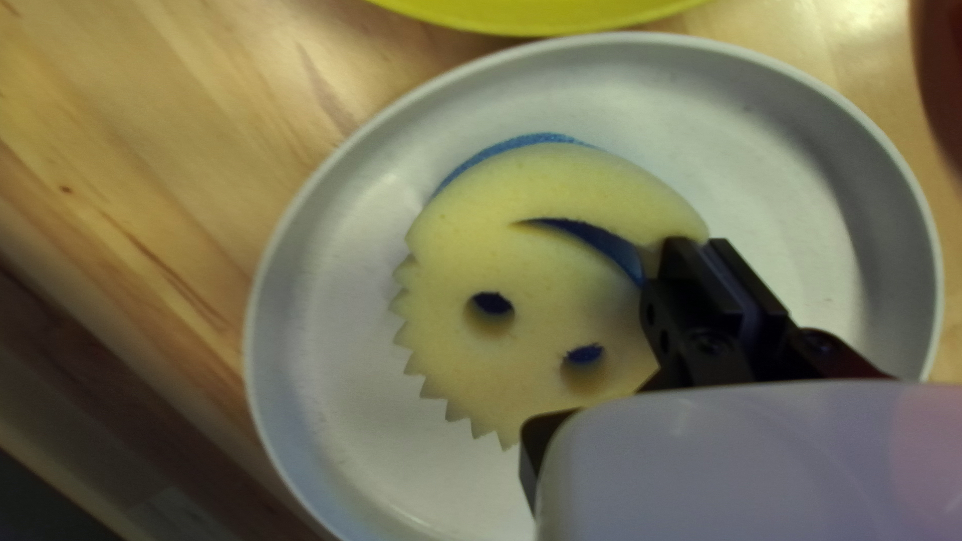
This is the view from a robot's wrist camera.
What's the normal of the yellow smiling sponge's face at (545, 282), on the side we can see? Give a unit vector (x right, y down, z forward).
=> [-0.04, 0.45, -0.89]
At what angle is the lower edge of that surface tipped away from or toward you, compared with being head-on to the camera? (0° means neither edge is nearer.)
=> 28 degrees away from me
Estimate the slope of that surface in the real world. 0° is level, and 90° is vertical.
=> 4 degrees
